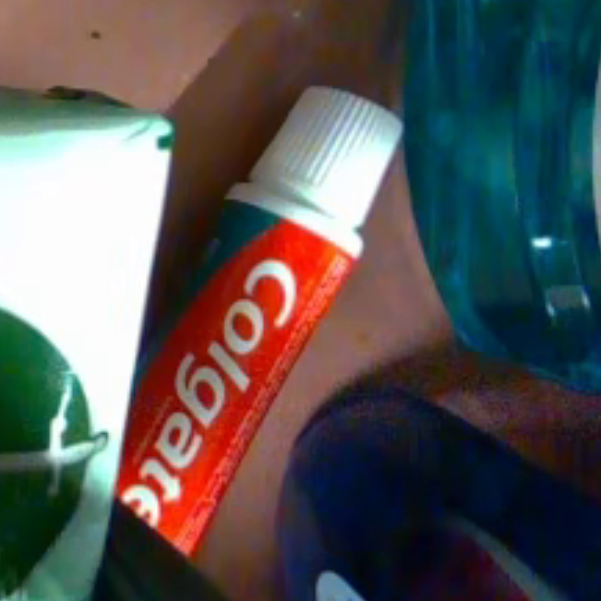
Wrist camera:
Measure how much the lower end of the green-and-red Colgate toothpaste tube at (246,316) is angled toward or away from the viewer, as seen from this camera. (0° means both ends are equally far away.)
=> toward by 2°
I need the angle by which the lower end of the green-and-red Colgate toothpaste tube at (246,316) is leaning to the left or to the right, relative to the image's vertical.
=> left by 27°
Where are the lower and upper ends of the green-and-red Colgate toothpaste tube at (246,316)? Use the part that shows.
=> (139,526) and (356,96)
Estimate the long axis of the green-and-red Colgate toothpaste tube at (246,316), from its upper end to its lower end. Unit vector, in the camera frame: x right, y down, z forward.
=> (-0.43, 0.90, -0.07)
